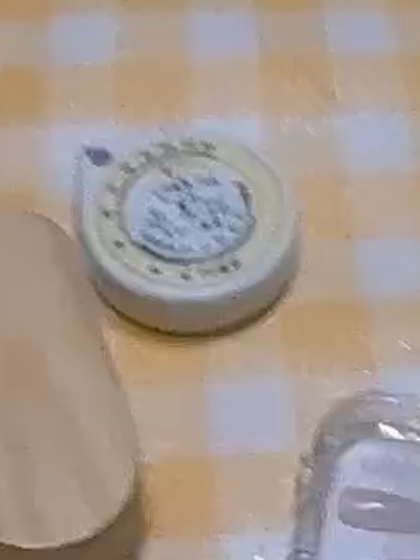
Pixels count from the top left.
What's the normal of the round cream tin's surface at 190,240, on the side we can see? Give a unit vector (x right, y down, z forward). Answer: x=0.01, y=-0.56, z=-0.83
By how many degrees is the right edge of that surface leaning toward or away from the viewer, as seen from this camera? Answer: 0 degrees
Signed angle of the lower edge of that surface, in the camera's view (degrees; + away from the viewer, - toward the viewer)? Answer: -36
